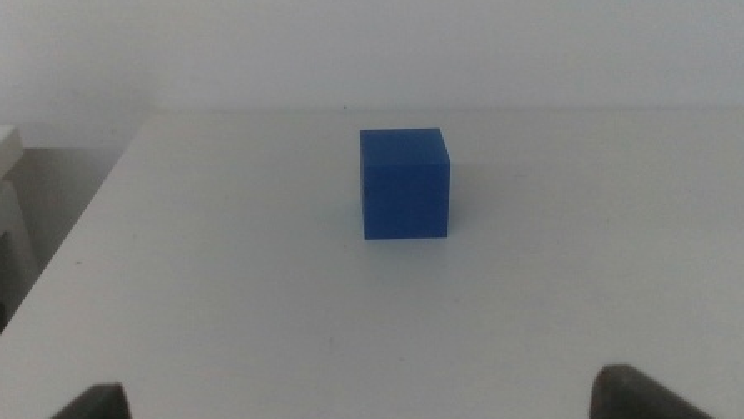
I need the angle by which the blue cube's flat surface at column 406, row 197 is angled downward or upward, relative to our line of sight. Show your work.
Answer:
Normal (right, down, forward): (0.01, 0.63, -0.78)
Result: 38° down.
